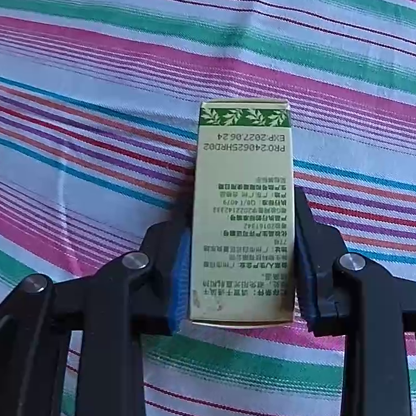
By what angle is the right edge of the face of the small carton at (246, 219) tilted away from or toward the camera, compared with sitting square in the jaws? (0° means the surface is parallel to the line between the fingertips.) 3° toward
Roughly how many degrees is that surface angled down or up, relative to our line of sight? 5° up
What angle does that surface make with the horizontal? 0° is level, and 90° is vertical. 3°
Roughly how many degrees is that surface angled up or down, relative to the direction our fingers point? 39° up
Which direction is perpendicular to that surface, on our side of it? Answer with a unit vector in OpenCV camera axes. (-0.13, -0.13, -0.98)
